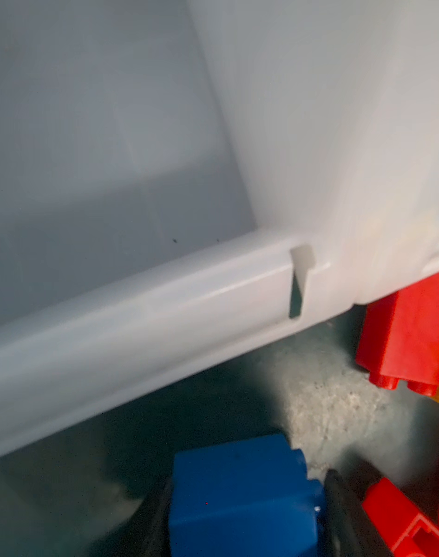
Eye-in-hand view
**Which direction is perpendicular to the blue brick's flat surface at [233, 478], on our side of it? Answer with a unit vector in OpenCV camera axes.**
[-0.09, -0.99, -0.07]

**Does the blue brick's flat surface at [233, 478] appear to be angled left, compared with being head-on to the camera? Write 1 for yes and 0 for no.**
1

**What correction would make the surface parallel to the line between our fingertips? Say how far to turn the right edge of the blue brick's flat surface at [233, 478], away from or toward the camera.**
turn it away from the camera by 5 degrees

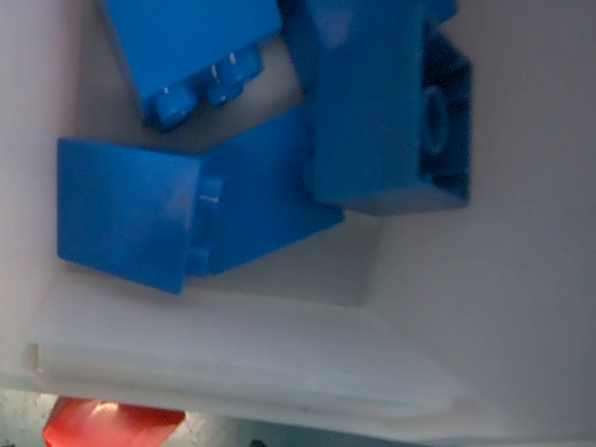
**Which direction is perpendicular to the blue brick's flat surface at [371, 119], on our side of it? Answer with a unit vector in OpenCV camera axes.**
[-0.58, -0.03, -0.81]

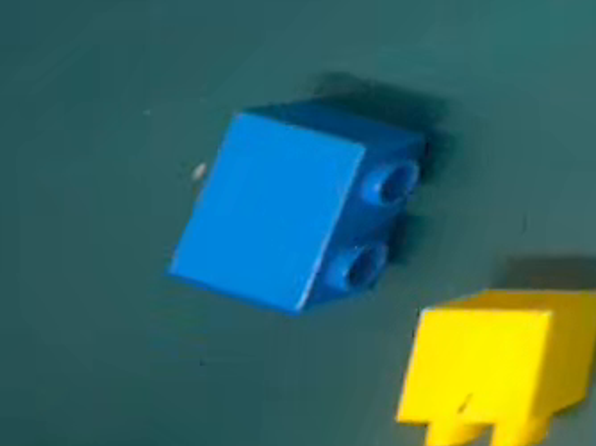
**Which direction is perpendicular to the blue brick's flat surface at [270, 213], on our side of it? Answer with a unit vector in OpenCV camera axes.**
[-0.73, 0.00, -0.69]

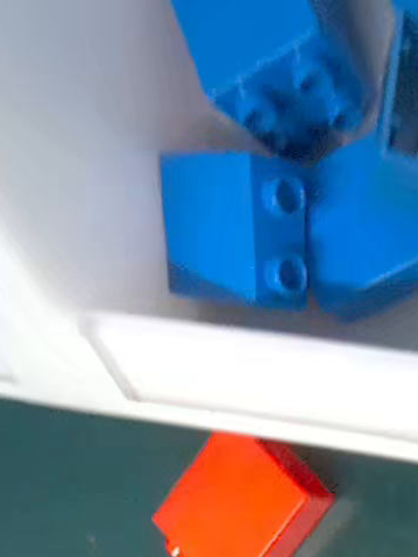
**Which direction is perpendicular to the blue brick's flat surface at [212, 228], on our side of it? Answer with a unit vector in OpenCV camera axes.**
[-0.80, -0.09, -0.59]

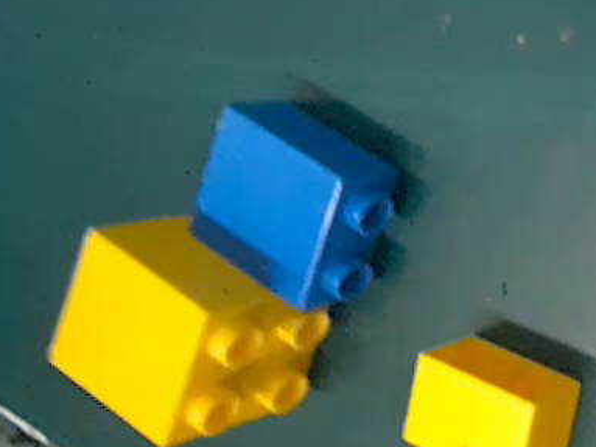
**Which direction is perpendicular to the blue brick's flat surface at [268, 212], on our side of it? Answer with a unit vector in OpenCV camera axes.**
[-0.76, 0.07, -0.64]

